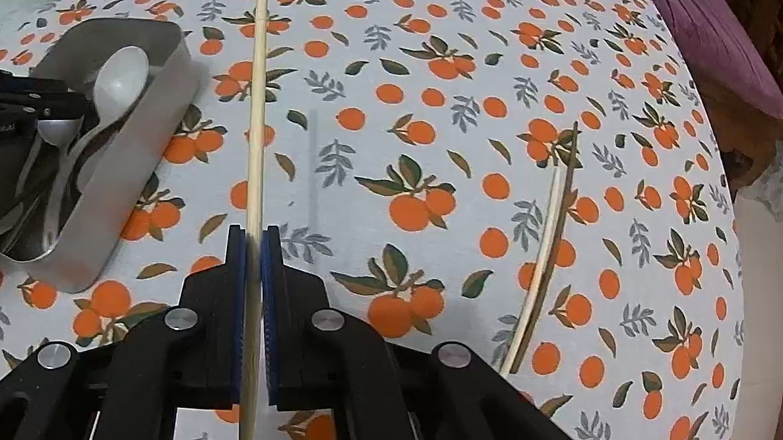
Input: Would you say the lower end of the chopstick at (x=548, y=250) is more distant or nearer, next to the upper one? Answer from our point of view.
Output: nearer
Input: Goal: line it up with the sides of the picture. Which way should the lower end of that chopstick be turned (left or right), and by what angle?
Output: turn it right by 14°
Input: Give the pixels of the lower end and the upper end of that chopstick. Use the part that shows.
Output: (x=507, y=374) and (x=569, y=120)
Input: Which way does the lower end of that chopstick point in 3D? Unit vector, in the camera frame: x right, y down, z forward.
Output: (-0.40, 0.79, -0.47)
